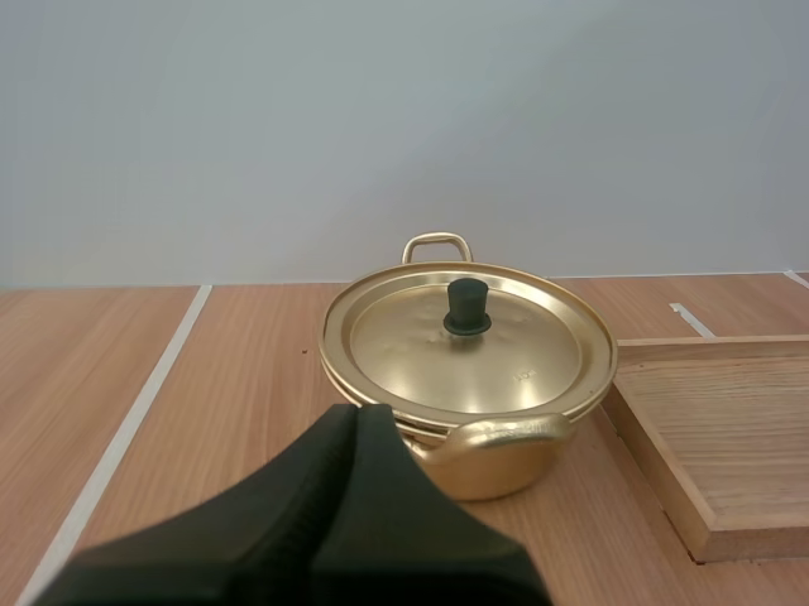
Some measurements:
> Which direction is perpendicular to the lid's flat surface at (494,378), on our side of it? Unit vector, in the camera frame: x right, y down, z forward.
(0.00, -0.86, -0.51)
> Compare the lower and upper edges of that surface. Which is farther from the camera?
upper
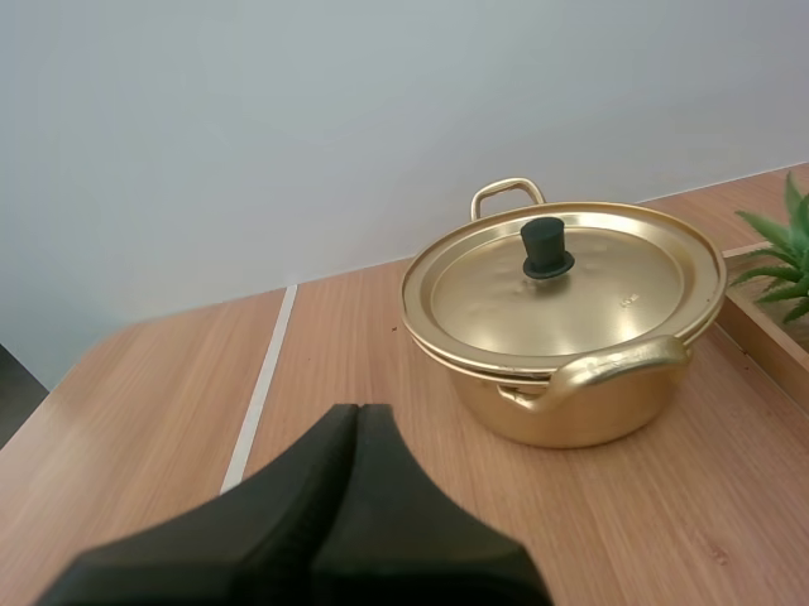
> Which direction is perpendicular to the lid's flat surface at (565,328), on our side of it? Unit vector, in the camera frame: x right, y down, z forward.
(-0.26, -0.82, -0.51)
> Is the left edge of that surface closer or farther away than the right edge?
farther away
